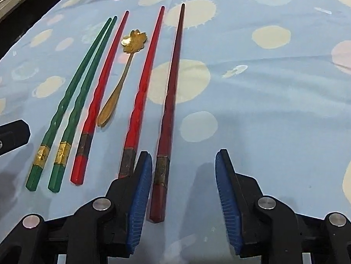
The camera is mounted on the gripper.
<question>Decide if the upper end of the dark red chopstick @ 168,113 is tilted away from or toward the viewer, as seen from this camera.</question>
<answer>Away</answer>
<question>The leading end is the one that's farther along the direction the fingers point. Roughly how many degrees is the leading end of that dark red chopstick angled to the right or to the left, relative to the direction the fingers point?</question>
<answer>4 degrees right</answer>
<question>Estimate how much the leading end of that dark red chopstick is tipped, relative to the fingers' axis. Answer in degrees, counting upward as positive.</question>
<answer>33</answer>
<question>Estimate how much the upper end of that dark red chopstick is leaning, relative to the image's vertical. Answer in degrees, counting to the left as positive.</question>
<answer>-7</answer>
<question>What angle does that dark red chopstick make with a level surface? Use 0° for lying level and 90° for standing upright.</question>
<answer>0 degrees</answer>
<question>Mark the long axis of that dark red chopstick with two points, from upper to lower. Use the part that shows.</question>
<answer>183,3 and 156,223</answer>
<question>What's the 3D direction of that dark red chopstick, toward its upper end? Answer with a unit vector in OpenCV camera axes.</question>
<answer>(0.08, -0.82, 0.56)</answer>
